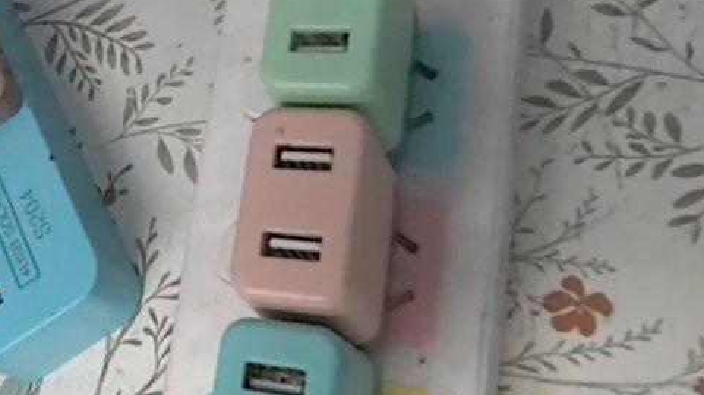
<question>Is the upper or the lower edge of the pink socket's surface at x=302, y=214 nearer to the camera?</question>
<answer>Lower.</answer>
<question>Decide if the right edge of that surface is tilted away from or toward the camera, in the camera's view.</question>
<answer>Toward.</answer>
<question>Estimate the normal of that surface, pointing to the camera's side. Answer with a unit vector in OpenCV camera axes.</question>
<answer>x=-0.19, y=-0.29, z=-0.94</answer>
